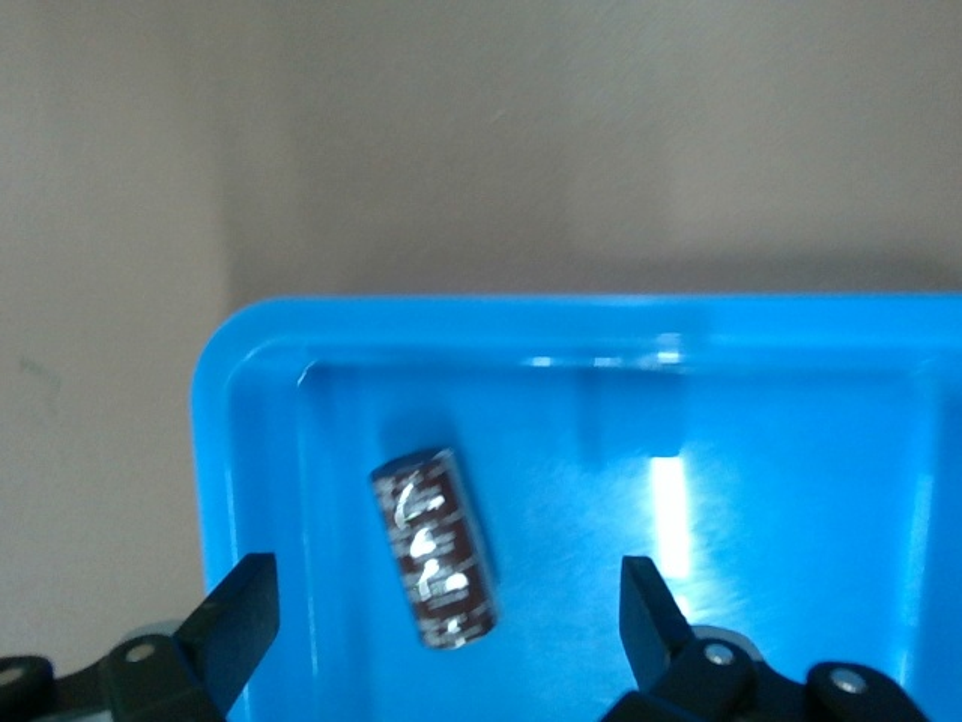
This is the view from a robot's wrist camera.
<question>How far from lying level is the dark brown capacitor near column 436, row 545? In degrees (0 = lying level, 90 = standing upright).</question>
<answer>1 deg</answer>
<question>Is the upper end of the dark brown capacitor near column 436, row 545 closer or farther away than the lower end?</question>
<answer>closer</answer>
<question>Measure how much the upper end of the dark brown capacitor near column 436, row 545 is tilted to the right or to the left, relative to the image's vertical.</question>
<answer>to the left by 19 deg</answer>
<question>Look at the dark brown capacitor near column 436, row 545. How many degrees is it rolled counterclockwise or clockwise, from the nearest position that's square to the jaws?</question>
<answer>counterclockwise by 16 deg</answer>
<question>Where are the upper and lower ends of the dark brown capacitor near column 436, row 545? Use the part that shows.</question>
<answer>column 406, row 454 and column 469, row 642</answer>
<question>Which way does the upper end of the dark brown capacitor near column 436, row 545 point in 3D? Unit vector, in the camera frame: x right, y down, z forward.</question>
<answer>[-0.30, -0.95, -0.09]</answer>
